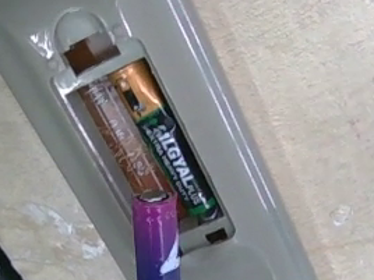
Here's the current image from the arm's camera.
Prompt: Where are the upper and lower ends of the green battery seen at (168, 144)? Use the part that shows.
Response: (125, 65) and (210, 221)

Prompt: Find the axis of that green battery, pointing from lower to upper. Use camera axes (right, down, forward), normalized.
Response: (-0.45, -0.85, -0.27)

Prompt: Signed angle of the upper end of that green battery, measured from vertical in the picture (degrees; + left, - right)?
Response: 29

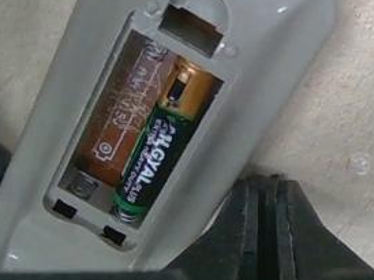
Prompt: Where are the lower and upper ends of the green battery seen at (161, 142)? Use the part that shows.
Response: (122, 221) and (198, 66)

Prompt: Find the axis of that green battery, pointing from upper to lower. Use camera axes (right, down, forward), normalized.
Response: (-0.38, 0.77, 0.52)

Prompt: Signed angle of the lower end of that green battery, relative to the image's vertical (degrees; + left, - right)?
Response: 26

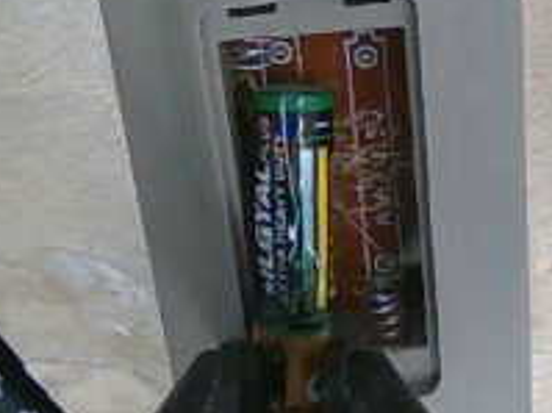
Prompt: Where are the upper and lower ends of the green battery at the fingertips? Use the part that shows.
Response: (292, 87) and (290, 333)

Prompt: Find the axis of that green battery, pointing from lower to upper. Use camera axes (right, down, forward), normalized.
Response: (0.00, -0.92, -0.39)

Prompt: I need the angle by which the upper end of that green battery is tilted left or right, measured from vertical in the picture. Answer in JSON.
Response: {"direction": "none", "degrees": 0}

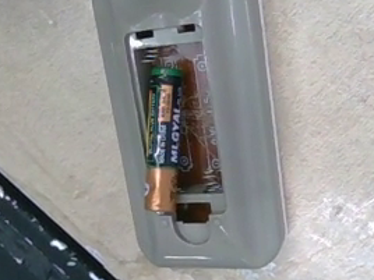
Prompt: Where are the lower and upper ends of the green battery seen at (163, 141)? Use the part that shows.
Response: (161, 213) and (165, 68)

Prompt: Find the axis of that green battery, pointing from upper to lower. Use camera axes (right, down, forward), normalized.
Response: (-0.04, 0.99, 0.14)

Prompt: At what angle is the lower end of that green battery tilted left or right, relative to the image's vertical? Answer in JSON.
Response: {"direction": "left", "degrees": 2}

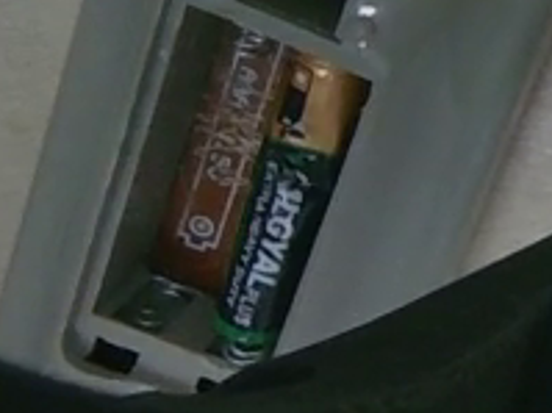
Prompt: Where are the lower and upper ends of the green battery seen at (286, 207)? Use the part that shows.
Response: (232, 363) and (337, 63)

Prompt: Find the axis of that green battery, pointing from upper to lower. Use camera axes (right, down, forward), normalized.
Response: (-0.20, 0.76, 0.62)

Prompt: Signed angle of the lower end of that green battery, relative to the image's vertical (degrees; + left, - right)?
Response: 19

